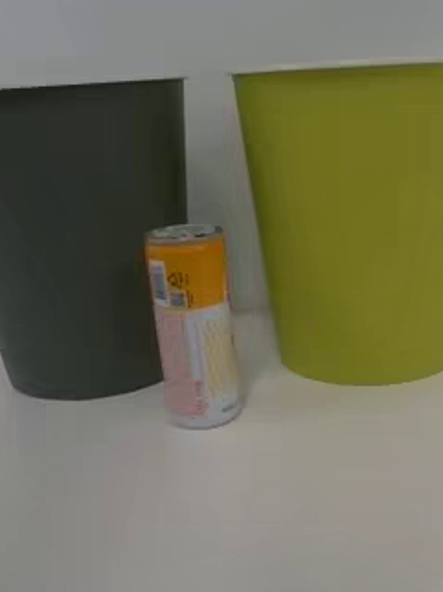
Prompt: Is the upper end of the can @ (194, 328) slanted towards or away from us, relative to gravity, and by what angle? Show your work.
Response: Ends: upper (182, 225); lower (206, 428)
Axis, lower to upper (right, down, forward): [-0.08, -0.95, -0.29]
Up: [-0.10, -0.96, -0.28]
Result: 1° towards

